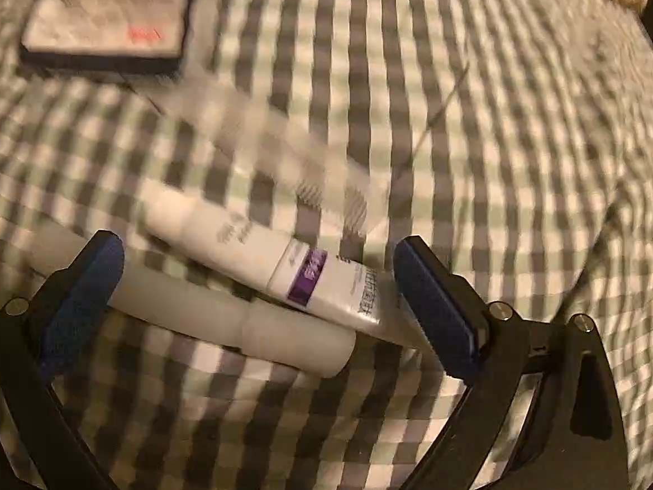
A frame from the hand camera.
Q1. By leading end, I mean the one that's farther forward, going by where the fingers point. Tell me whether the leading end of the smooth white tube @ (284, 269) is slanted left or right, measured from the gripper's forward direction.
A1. Left

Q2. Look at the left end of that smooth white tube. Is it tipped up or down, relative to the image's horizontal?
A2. Up

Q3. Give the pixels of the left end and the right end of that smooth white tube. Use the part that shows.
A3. (140, 194) and (433, 329)

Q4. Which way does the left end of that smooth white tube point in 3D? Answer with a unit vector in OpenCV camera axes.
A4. (-0.91, -0.41, -0.05)

